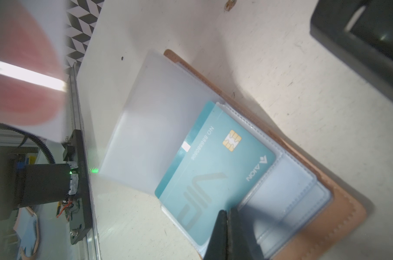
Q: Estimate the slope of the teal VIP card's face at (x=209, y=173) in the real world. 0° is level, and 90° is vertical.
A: 16°.
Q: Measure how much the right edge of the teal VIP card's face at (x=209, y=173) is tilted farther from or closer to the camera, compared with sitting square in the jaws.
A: 18° closer.
